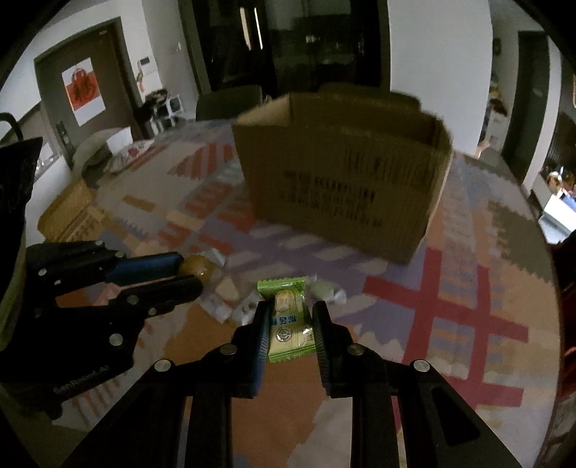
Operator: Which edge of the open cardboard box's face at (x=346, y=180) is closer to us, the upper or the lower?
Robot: Upper
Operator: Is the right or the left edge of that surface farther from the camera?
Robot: Left
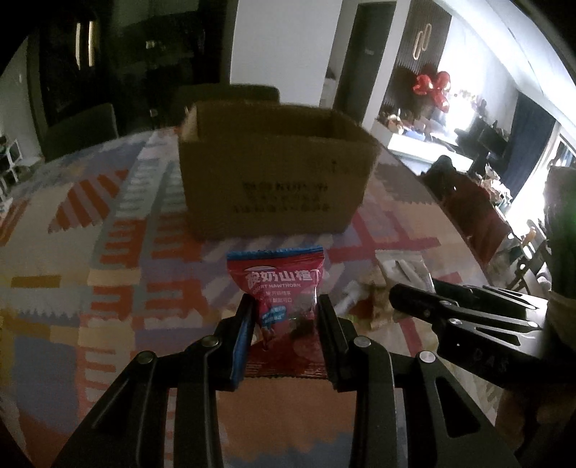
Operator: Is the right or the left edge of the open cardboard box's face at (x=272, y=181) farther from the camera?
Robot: Right
